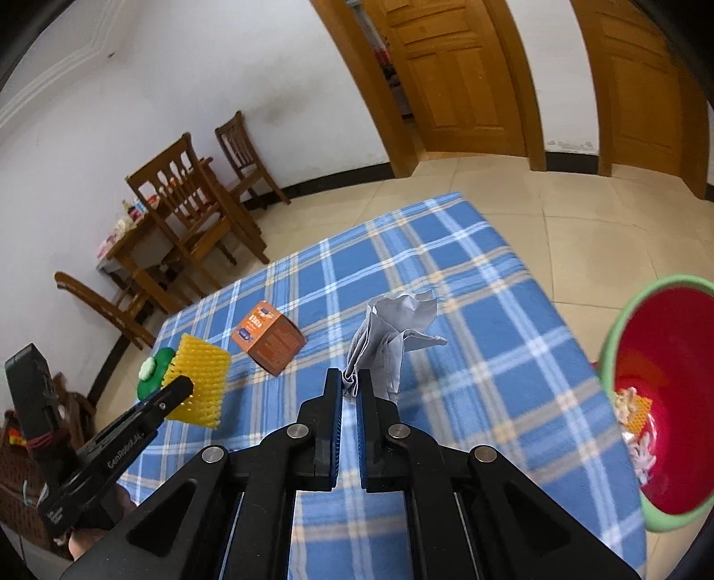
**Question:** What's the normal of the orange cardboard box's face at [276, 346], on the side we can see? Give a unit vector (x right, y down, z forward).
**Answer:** [0.67, 0.23, -0.70]

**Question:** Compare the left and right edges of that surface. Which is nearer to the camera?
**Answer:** Left

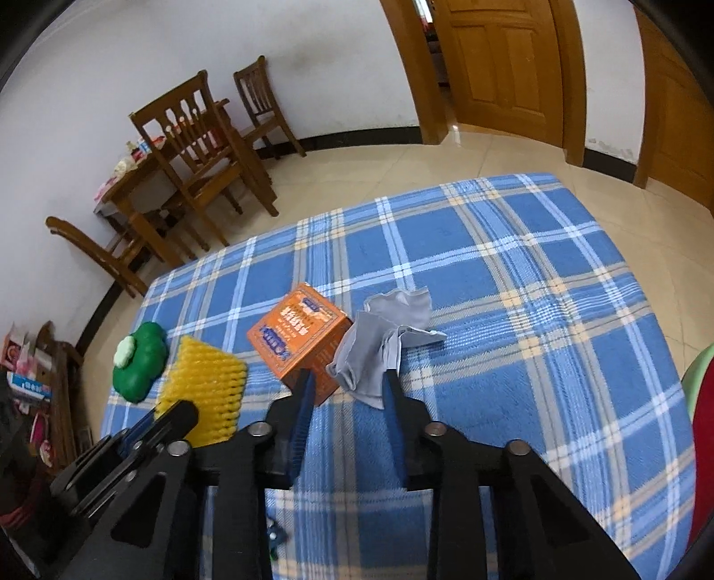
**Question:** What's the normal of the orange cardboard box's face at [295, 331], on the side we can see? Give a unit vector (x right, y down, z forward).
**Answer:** [-0.32, -0.61, -0.73]

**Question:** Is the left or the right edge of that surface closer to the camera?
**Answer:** Right

